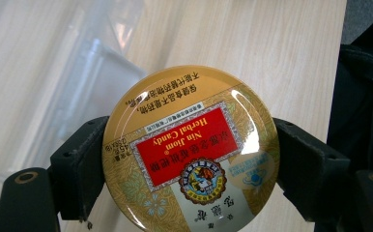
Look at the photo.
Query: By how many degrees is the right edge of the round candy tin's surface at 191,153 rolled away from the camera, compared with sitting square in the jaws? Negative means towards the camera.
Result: 2
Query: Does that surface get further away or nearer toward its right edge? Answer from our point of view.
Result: Further away.
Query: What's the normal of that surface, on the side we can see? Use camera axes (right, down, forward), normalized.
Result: x=0.12, y=-0.04, z=-0.99
